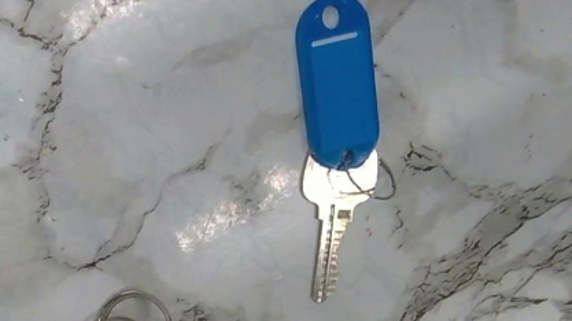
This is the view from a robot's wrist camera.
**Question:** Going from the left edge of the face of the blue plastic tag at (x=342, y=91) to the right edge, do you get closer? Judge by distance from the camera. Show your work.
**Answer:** Normal (right, down, forward): [0.39, -0.02, -0.92]
Result: no

